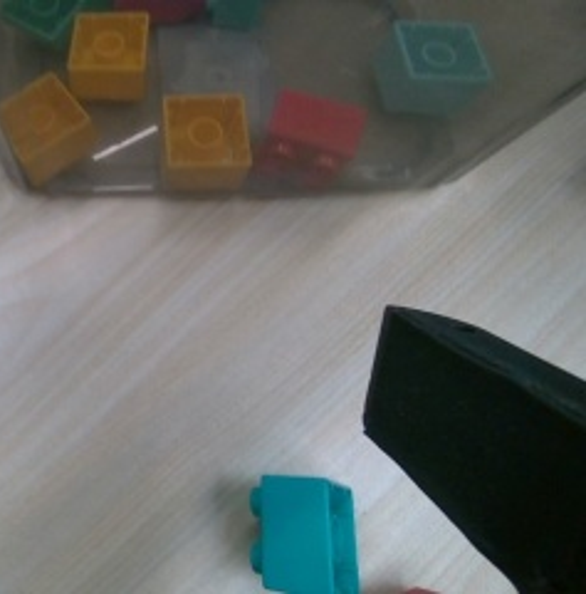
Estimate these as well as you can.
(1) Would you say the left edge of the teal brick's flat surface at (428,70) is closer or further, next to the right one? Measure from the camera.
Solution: closer
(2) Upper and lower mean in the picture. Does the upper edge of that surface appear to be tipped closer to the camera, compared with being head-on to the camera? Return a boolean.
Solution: true
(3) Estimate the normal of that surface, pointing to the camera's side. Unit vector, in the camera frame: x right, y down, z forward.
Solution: [0.12, 0.96, -0.24]
